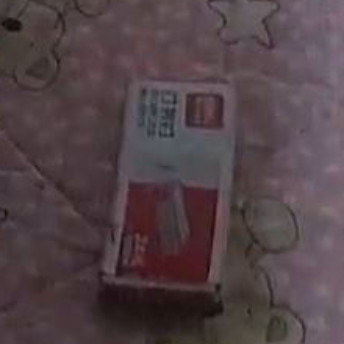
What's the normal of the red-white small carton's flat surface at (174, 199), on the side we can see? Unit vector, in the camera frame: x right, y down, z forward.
(0.07, -0.47, -0.88)

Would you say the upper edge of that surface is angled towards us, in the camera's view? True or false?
False

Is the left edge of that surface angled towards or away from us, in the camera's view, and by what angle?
Towards by 5 degrees

